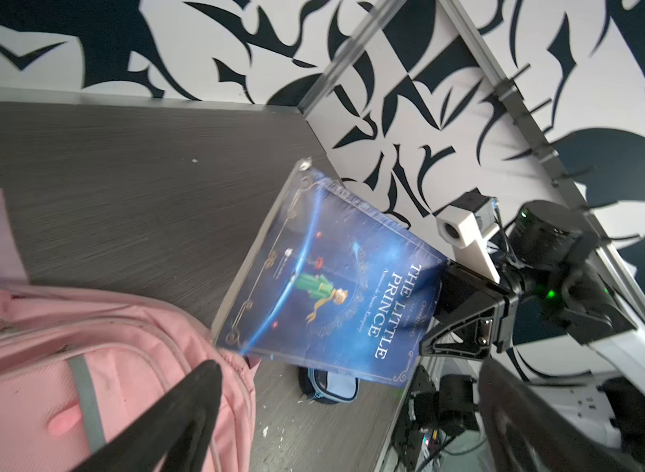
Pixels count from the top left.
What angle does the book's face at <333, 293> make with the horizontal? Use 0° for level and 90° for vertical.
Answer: 41 degrees
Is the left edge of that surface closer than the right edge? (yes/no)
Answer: yes
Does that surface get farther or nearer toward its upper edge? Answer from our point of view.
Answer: nearer
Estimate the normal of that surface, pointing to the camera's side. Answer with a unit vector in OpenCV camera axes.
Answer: x=0.41, y=0.17, z=-0.90
